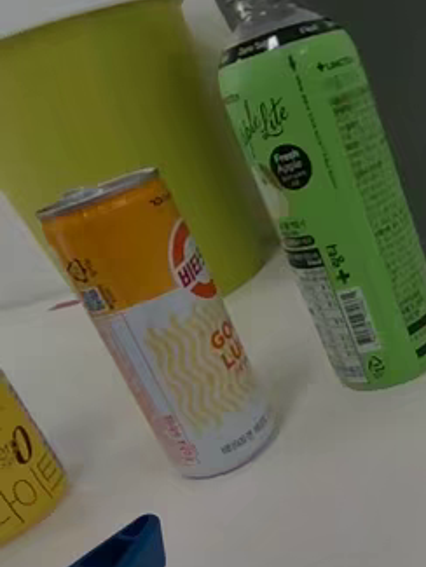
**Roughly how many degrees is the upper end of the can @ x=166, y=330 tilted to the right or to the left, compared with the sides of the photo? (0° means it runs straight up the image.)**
left by 25°

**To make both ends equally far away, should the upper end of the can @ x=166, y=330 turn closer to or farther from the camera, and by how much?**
turn it farther from the camera by 16°

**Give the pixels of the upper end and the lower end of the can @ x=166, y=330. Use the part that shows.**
x=97, y=182 and x=232, y=469

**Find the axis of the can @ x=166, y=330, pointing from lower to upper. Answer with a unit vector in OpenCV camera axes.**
x=-0.37, y=-0.90, z=-0.23

